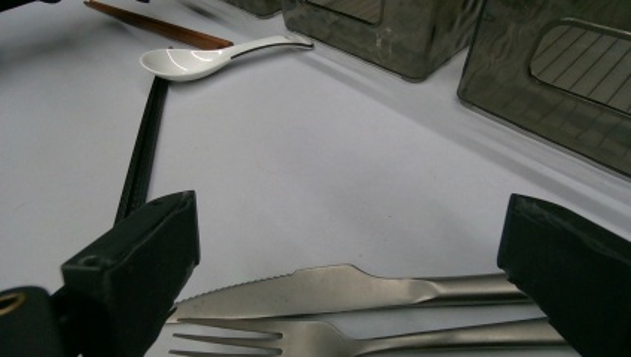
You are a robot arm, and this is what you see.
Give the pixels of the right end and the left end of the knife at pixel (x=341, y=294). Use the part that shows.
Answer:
(x=525, y=284) and (x=169, y=301)
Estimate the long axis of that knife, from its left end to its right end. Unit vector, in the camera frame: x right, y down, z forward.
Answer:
(0.99, -0.08, -0.10)
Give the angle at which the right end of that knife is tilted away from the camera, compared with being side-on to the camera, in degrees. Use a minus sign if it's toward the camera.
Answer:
-3
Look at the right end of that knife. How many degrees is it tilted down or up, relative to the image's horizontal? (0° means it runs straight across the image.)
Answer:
3° up
